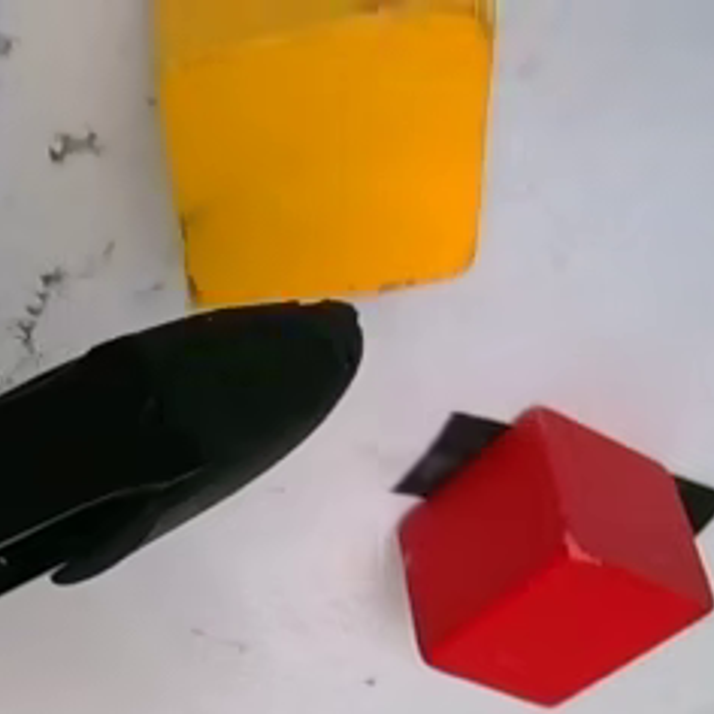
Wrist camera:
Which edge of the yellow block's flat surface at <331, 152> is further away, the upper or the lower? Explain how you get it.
Normal (right, down, forward): x=0.14, y=0.66, z=-0.74
Result: The lower edge
